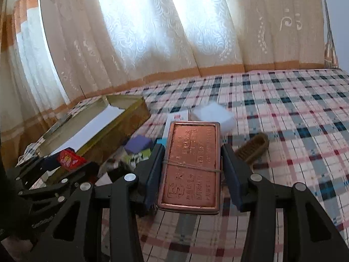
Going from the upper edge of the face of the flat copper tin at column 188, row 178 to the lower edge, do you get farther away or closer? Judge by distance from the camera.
closer
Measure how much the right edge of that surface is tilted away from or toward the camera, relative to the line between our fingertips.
toward by 4°
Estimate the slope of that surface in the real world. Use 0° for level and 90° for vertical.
24°
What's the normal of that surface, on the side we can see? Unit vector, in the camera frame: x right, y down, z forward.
x=-0.16, y=-0.49, z=-0.86
